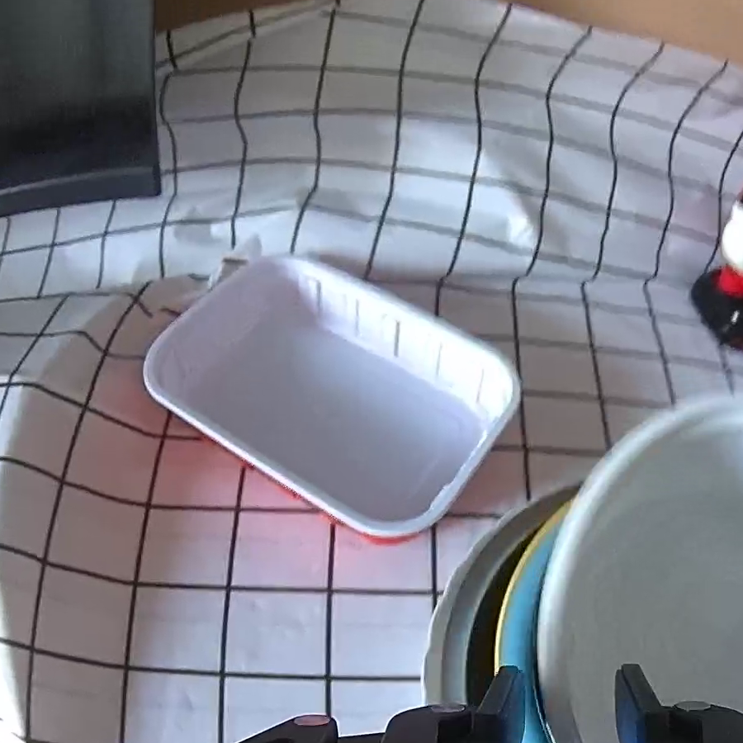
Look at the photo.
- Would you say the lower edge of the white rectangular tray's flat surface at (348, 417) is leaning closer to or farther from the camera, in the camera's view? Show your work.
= Normal (right, down, forward): (0.03, -0.63, -0.78)
Result: Closer to the camera.
